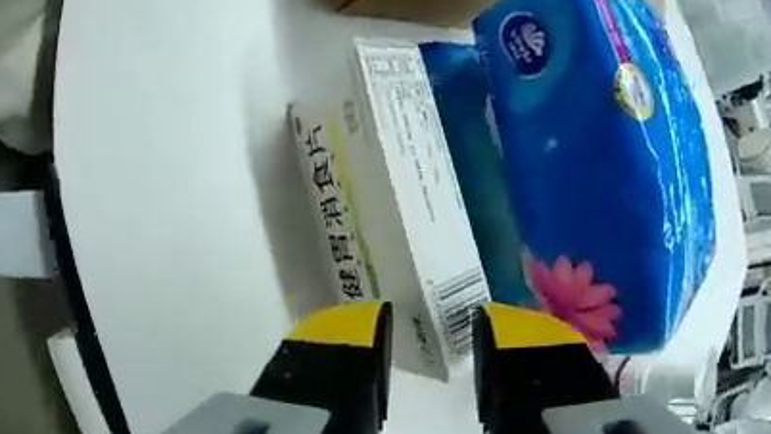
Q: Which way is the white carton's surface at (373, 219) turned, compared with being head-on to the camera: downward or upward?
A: Down
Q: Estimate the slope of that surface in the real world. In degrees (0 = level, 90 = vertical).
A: 88°
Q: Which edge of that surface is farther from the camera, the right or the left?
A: Left
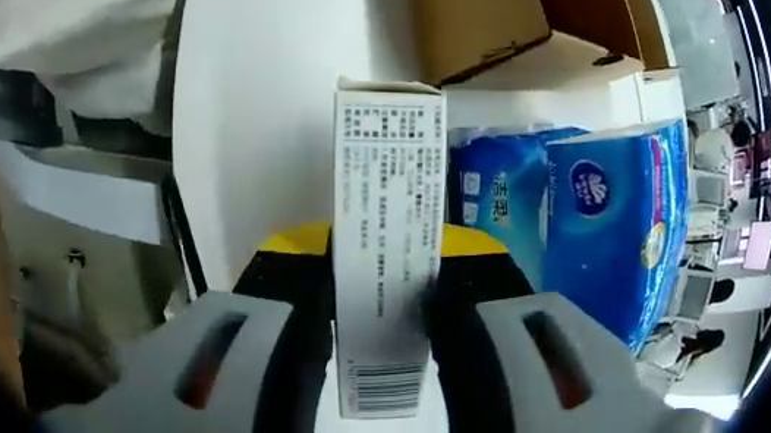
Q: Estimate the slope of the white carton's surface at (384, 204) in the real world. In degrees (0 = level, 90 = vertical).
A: 20°
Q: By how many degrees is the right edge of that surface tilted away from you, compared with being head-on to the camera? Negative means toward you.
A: 7
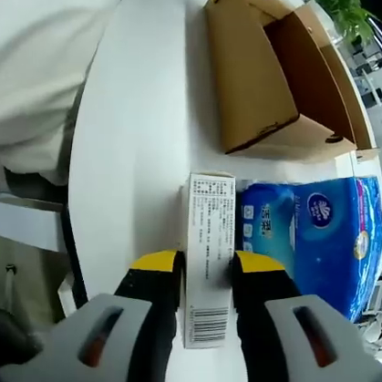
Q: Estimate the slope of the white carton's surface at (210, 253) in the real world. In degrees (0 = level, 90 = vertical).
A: 14°
